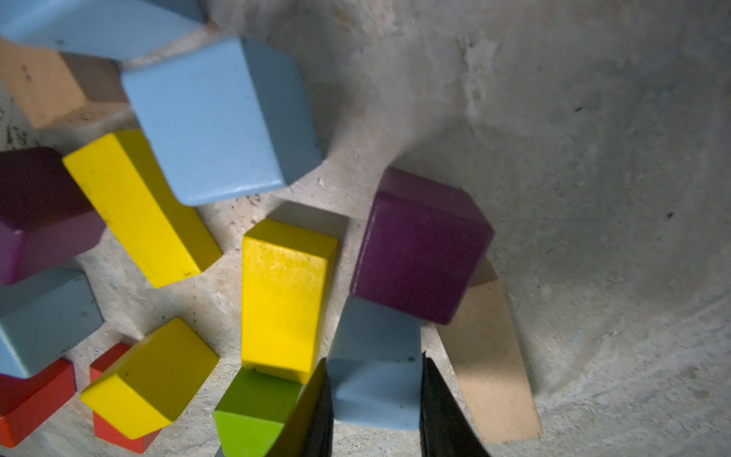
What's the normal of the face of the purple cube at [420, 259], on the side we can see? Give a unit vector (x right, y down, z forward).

(-0.14, 0.40, -0.90)

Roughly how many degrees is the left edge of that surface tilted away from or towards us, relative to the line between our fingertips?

6 deg away

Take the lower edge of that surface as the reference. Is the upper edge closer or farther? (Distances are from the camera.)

closer

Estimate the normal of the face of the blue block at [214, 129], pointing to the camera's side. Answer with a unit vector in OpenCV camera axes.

(-0.14, 0.39, -0.91)

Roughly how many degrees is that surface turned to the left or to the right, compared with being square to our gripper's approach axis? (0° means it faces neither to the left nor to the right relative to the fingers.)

6 deg left

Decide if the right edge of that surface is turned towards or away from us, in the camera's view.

towards

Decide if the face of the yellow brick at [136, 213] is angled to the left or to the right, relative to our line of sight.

left

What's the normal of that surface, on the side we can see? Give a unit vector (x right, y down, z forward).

(-0.12, 0.40, -0.91)

